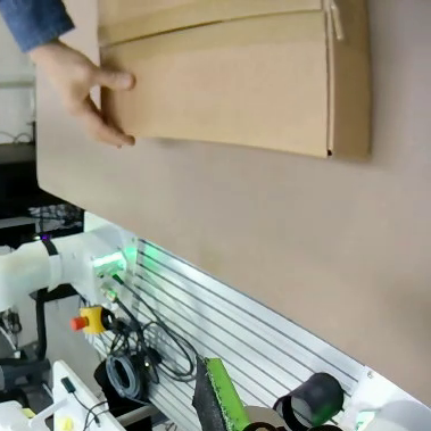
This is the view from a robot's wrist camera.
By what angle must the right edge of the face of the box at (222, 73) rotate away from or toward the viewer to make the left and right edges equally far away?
Turn it away from the viewer by 41 degrees

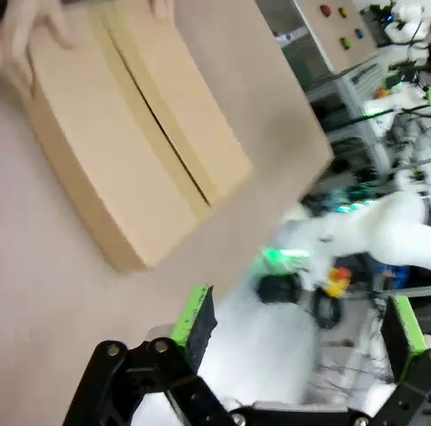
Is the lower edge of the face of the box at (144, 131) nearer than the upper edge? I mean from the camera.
Yep

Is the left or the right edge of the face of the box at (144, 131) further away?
The right edge

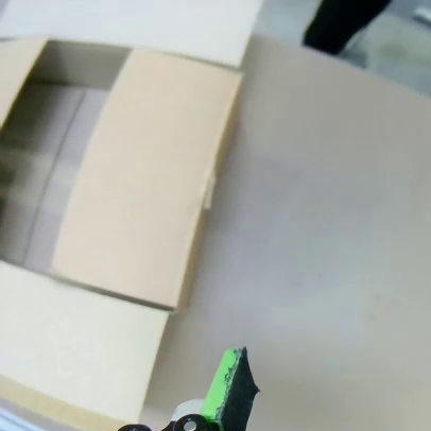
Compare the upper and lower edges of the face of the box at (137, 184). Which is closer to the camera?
The lower edge

